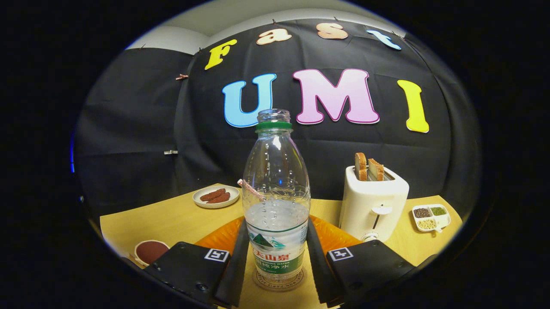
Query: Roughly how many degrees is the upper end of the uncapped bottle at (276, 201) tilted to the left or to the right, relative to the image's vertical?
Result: Left by 1 degree
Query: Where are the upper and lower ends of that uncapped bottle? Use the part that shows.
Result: (275, 109) and (278, 289)
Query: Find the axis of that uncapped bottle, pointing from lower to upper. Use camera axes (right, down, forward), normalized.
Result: (-0.01, -0.99, 0.10)
